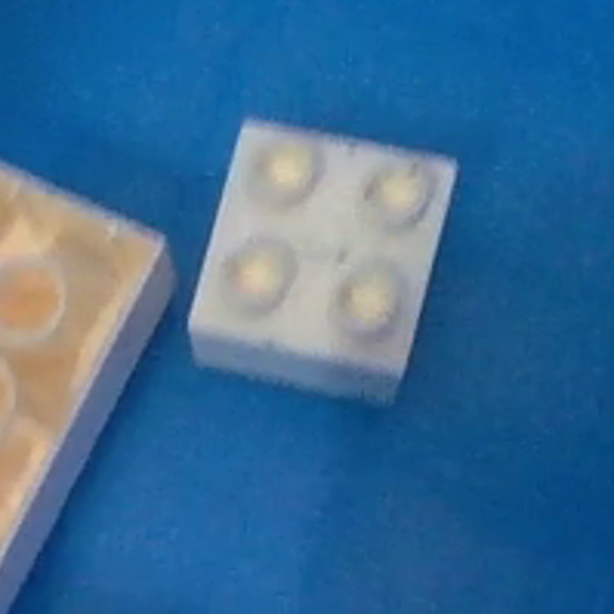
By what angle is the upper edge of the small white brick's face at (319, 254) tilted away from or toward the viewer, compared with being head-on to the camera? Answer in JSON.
{"direction": "away", "degrees": 19}

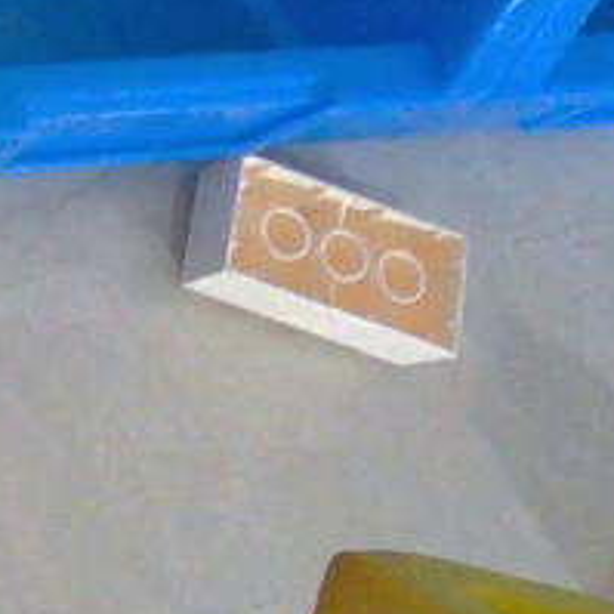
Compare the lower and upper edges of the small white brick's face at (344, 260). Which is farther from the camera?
Upper.

